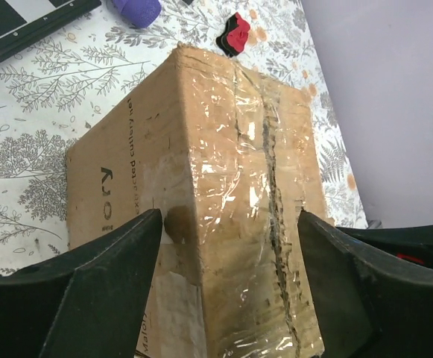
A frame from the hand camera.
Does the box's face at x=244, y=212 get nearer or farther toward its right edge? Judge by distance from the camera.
farther
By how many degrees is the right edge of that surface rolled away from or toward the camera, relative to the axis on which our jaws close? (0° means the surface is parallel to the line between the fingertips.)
away by 38°
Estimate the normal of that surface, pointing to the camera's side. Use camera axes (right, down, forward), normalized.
[0.57, -0.19, -0.80]
